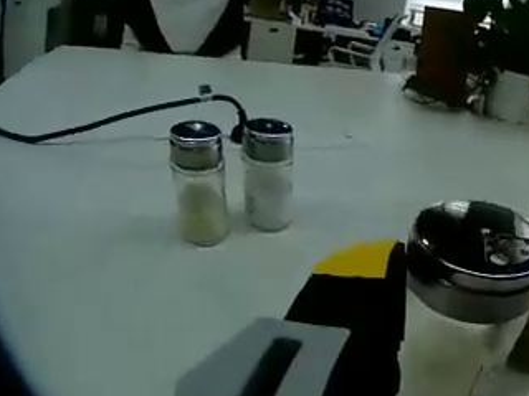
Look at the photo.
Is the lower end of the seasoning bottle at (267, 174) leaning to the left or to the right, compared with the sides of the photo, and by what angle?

0 degrees.

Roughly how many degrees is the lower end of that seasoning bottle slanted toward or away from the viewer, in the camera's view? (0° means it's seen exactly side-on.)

25 degrees away from the viewer.

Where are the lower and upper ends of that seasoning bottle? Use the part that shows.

(269, 229) and (269, 118)

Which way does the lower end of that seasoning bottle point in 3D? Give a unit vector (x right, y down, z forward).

(-0.01, 0.88, 0.47)

